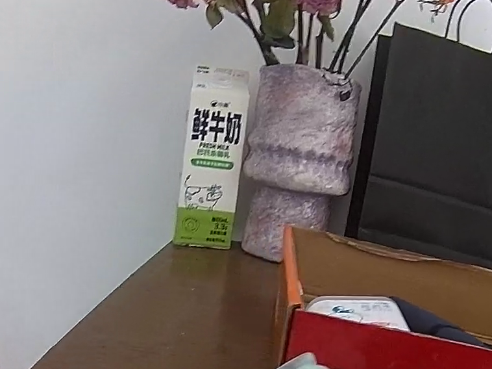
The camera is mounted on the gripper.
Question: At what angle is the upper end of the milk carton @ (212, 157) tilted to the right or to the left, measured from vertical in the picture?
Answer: Right by 7°.

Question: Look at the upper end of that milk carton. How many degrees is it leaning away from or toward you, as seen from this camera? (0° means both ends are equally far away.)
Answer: Toward by 2°.

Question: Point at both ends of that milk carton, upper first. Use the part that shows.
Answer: (224, 68) and (200, 247)

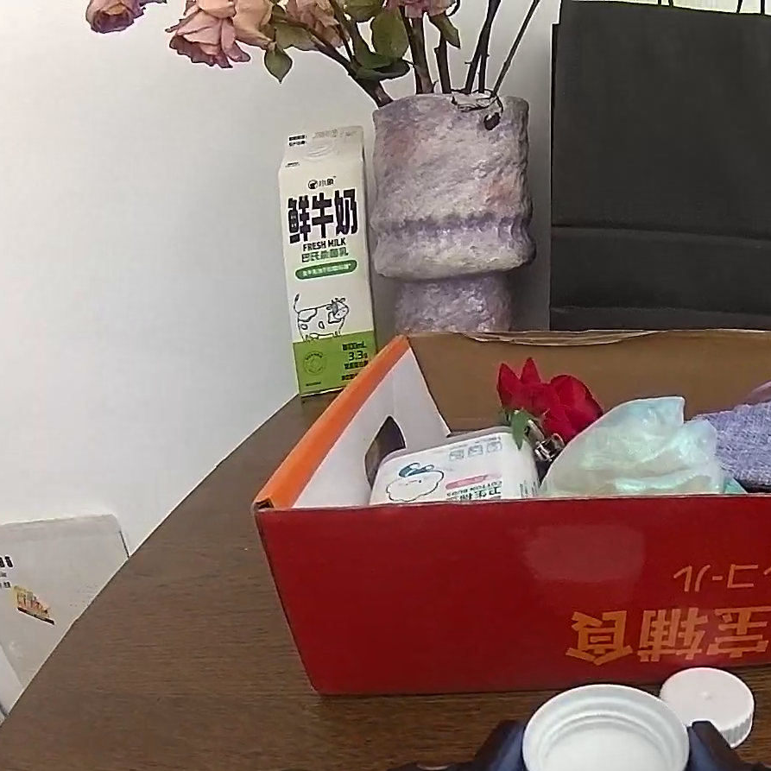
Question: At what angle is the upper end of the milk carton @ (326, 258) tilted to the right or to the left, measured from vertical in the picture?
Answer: Left by 4°.

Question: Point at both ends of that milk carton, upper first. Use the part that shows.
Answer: (321, 129) and (340, 388)

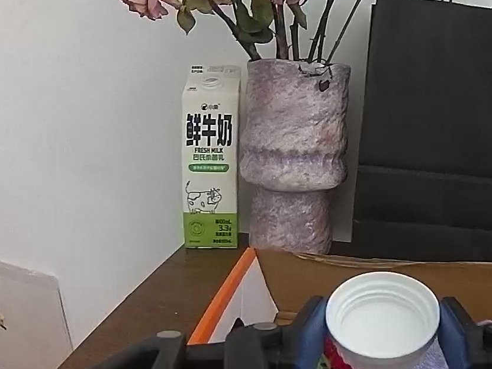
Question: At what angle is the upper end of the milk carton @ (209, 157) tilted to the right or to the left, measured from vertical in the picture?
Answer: 0°.

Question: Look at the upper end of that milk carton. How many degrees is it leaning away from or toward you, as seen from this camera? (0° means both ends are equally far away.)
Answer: Toward by 10°.

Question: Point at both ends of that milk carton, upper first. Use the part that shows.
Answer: (211, 65) and (211, 248)

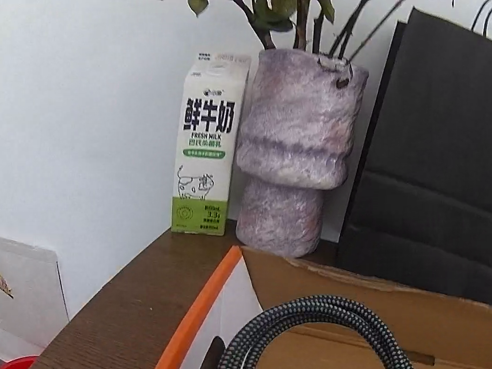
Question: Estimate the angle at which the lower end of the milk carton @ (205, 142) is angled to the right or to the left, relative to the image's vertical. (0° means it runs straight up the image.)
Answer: Left by 8°.

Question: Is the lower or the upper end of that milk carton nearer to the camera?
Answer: Upper.

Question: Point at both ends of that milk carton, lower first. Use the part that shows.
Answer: (196, 234) and (220, 52)

